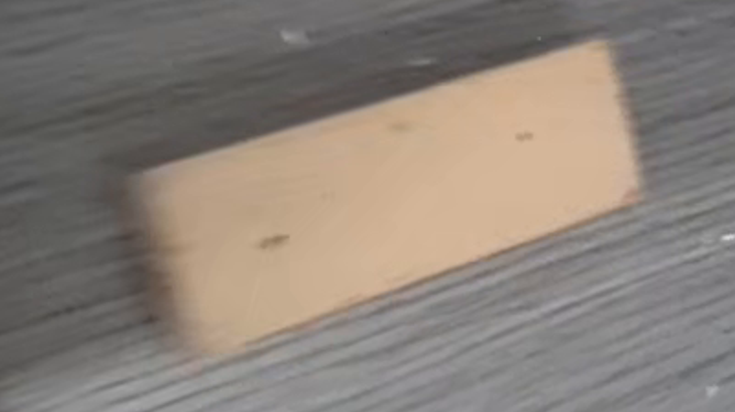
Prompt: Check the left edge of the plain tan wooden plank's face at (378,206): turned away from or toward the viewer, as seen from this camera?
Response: toward

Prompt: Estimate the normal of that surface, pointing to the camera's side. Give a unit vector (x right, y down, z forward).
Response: (0.40, -0.05, -0.92)

